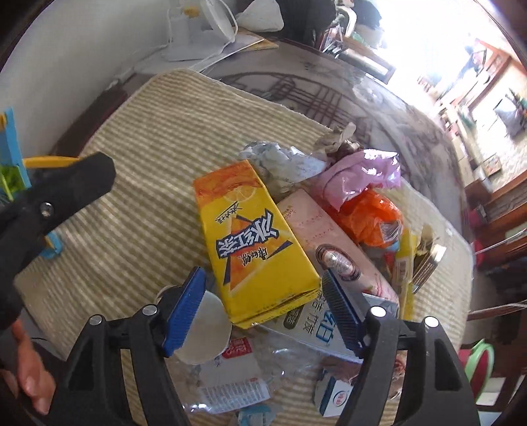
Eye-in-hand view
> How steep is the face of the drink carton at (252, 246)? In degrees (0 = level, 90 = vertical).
23°
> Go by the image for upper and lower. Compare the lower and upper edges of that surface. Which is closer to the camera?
lower
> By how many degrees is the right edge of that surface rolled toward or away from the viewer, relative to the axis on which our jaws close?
10° toward
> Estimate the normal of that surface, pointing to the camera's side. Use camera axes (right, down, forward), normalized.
[-0.17, -0.59, -0.79]
